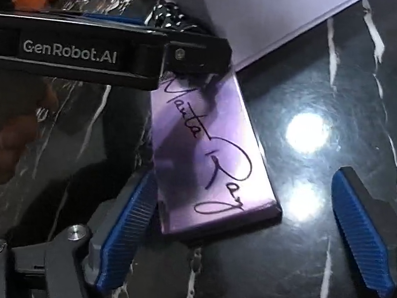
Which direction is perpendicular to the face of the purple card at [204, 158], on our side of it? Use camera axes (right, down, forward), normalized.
(-0.35, -0.46, -0.82)
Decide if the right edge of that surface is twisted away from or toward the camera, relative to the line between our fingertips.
toward
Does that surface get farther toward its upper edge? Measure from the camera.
yes
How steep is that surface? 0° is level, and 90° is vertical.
1 degree
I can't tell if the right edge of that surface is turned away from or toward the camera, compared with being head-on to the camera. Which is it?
toward
